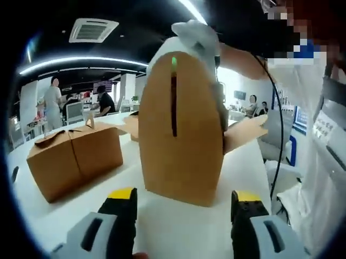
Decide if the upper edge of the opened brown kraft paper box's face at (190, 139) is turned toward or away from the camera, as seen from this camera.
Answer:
Toward.
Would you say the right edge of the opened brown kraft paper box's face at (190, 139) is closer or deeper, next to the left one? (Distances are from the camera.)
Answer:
Closer.
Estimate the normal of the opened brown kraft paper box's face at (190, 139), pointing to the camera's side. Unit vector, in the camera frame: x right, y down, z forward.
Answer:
[-0.37, 0.24, -0.90]
